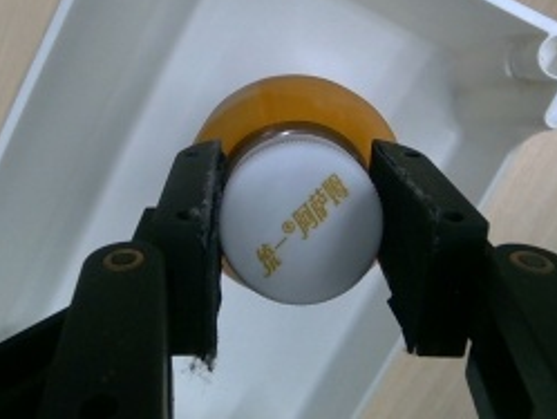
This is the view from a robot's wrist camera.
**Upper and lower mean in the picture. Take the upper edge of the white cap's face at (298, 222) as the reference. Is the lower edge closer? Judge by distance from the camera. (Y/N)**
N

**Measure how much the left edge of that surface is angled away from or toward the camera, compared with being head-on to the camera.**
toward by 5°

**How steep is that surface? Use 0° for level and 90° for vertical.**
5°

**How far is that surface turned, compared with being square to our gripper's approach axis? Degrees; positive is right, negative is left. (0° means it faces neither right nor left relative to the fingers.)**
0

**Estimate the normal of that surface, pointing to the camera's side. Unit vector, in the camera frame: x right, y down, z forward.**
x=0.05, y=0.22, z=-0.98

